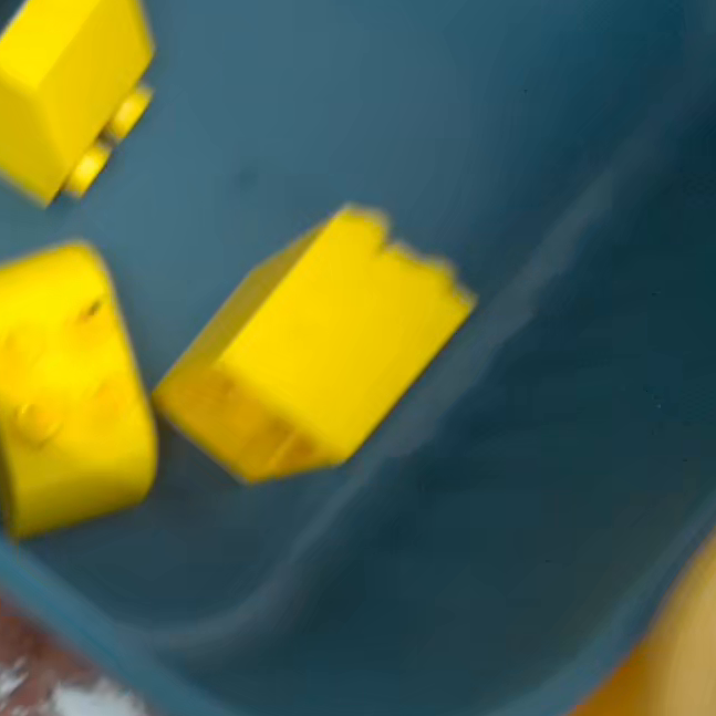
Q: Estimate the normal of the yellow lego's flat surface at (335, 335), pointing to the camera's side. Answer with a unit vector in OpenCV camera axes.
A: (0.54, -0.25, -0.81)
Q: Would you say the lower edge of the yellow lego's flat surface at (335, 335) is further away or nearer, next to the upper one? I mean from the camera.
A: Nearer.
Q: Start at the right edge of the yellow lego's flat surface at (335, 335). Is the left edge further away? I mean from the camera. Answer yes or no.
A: No.
